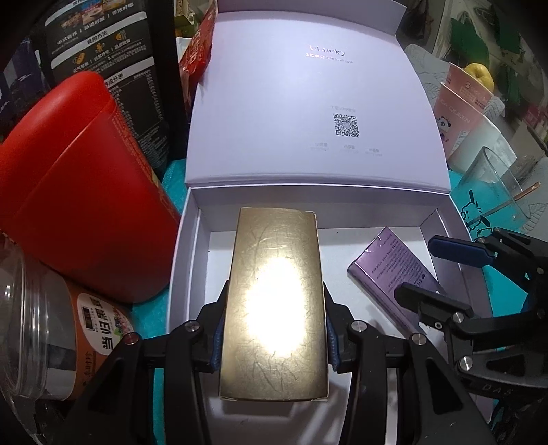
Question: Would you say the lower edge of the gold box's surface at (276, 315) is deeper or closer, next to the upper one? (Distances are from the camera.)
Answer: closer

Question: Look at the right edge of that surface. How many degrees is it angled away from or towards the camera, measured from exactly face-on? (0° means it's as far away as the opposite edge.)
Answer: 5 deg away

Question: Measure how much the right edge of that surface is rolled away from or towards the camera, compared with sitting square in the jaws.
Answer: 4 deg away

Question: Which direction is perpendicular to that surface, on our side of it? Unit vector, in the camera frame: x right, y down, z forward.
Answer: [0.08, -0.60, -0.80]

